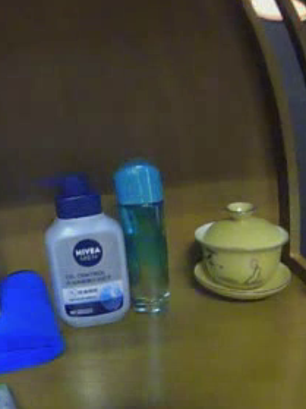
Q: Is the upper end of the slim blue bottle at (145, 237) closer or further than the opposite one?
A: Closer.
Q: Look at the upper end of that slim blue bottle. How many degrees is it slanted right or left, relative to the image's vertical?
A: Left by 6 degrees.
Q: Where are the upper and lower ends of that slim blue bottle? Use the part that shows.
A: (134, 160) and (150, 314)
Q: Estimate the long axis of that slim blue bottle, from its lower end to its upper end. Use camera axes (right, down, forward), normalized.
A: [-0.08, -0.96, -0.26]
